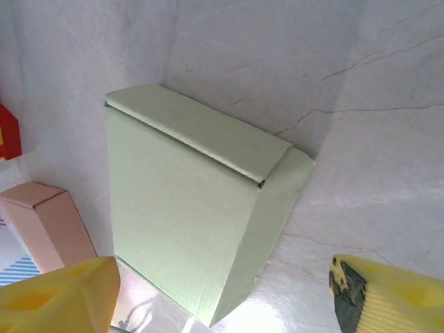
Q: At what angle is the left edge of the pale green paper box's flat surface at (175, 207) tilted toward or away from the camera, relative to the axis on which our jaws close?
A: 32° away
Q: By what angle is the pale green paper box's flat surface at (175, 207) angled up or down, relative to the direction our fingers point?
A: 3° down
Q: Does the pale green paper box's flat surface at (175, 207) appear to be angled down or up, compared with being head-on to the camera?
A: down
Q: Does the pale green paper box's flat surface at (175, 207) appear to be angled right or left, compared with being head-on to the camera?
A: left
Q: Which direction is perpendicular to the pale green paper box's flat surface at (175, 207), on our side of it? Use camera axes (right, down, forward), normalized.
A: [-0.53, 0.41, -0.74]
